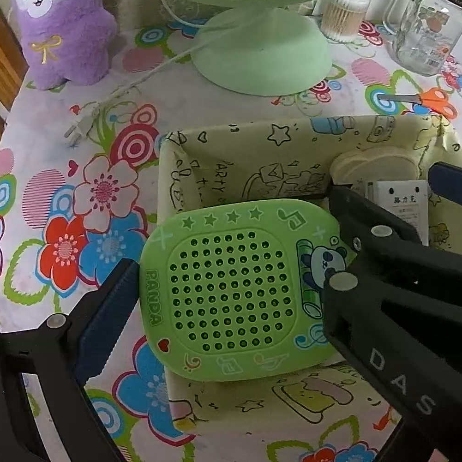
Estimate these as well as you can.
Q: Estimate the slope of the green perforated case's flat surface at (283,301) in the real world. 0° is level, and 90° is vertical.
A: 3°
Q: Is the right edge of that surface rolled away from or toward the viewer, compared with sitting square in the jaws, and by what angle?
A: 1° toward the viewer
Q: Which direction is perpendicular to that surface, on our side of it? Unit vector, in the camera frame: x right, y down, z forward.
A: [-0.06, -0.25, -0.97]
